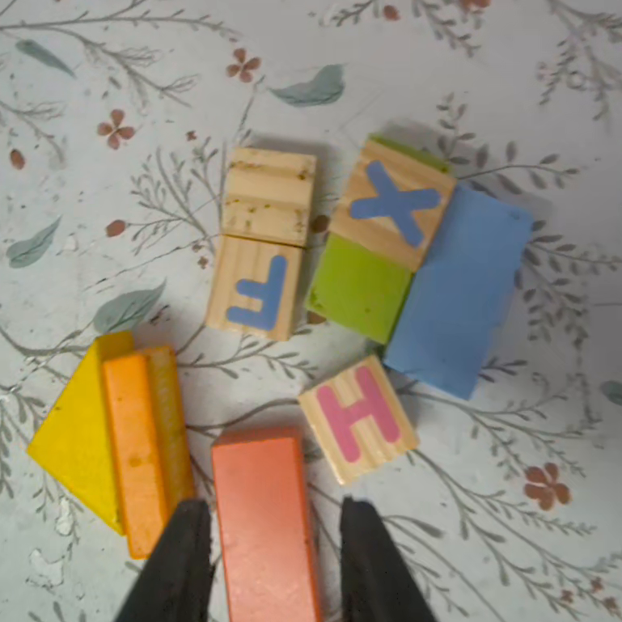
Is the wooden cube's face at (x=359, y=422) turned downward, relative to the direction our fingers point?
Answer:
No
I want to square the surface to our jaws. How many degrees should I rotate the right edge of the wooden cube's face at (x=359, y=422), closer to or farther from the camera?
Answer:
Turn it 11 degrees farther from the camera
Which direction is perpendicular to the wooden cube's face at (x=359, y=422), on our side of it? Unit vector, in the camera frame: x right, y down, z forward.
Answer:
[-0.12, 0.05, -0.99]
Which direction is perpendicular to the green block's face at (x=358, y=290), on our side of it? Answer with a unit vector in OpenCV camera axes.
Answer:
[-0.11, 0.07, -0.99]
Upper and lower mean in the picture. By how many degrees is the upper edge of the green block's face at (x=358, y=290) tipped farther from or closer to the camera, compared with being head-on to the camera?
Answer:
2 degrees closer to the camera
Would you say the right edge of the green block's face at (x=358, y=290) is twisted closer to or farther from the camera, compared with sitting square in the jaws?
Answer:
Closer to the camera
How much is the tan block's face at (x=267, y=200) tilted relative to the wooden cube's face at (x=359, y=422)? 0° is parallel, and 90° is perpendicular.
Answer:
3 degrees
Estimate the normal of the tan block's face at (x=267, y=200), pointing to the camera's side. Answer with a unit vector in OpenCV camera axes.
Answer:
[-0.07, 0.07, -1.00]
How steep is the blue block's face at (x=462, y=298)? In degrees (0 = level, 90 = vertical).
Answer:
3 degrees
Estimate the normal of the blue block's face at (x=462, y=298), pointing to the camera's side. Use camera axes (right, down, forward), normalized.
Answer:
[-0.12, 0.04, -0.99]
